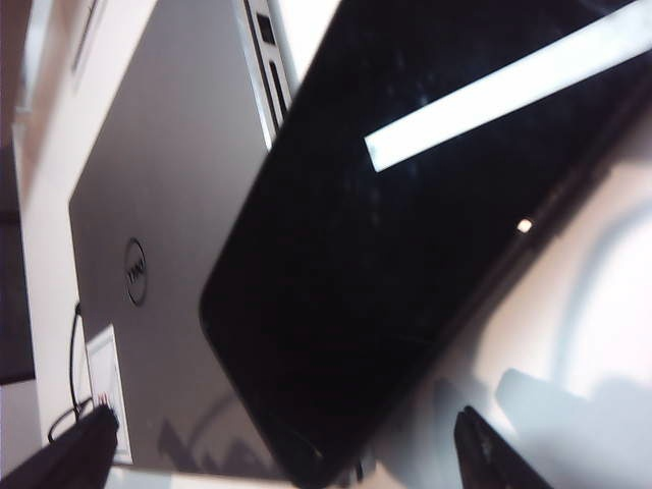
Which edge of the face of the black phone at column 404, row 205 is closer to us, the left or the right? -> the right edge
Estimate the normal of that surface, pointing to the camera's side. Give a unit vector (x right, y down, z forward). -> [-0.69, -0.01, -0.72]
